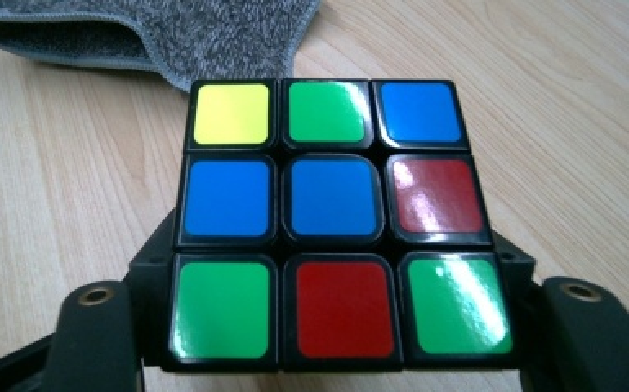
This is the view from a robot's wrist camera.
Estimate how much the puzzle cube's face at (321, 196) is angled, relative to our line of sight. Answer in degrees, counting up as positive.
24
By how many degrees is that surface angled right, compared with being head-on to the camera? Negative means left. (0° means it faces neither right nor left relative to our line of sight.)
6
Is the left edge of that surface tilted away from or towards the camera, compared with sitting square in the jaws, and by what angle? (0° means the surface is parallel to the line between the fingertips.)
1° away
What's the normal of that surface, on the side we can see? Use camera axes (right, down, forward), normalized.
x=0.08, y=-0.41, z=-0.91
